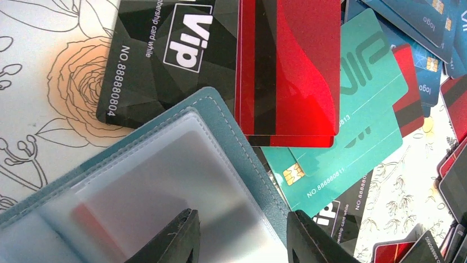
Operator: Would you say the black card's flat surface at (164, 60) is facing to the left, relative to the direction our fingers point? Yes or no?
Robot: No.
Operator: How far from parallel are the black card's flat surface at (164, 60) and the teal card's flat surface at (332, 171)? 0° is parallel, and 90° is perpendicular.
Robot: 4°.
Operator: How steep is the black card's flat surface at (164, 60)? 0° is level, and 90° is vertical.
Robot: 2°.
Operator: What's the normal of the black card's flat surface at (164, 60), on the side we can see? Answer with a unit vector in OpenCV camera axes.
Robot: [0.34, 0.00, -0.94]
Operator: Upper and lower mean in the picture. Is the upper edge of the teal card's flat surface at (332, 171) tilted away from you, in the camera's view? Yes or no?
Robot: No.
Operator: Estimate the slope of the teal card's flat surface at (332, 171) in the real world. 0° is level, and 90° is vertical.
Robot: 2°.
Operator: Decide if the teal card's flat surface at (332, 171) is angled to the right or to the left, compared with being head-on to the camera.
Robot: Right.
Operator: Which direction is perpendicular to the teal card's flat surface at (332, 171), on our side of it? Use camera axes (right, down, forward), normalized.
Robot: [0.33, 0.07, -0.94]
